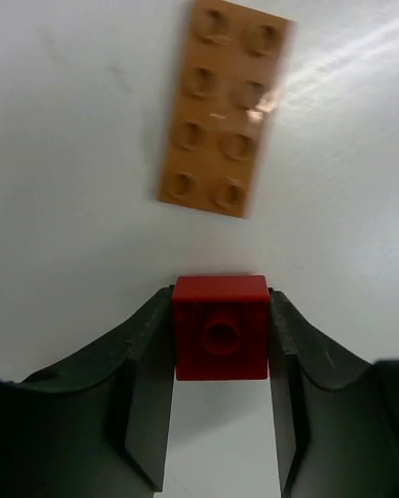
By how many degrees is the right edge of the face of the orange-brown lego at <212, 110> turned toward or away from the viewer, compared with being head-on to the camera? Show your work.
Normal (right, down, forward): x=0.09, y=0.31, z=-0.95
Result: Away by 7 degrees
